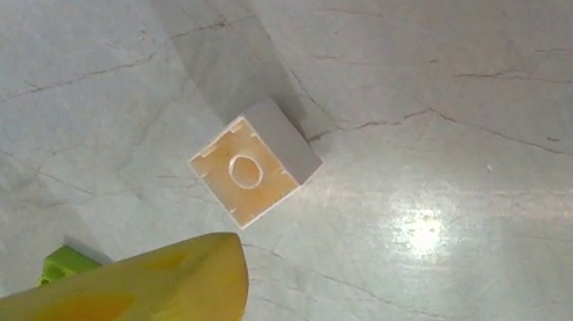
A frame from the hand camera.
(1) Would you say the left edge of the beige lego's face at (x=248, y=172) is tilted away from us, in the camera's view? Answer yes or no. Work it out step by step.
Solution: Normal (right, down, forward): [-0.46, 0.35, -0.81]
Result: yes
